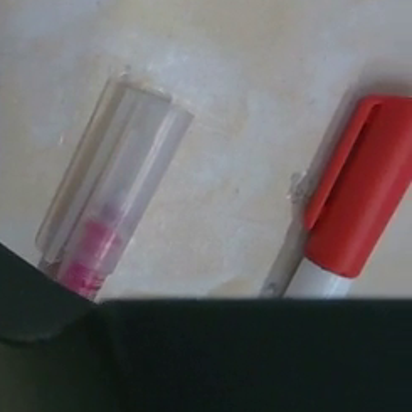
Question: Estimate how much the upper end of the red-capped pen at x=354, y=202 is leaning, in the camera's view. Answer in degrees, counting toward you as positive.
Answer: 7

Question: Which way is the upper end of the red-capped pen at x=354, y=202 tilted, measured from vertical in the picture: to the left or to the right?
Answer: Right

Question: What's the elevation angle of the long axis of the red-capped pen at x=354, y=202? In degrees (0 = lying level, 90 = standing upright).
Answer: 2 degrees

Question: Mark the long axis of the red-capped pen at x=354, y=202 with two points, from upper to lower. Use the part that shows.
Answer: x=395, y=94 and x=313, y=307

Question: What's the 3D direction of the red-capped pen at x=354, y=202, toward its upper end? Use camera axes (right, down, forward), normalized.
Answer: (0.32, -0.93, -0.18)

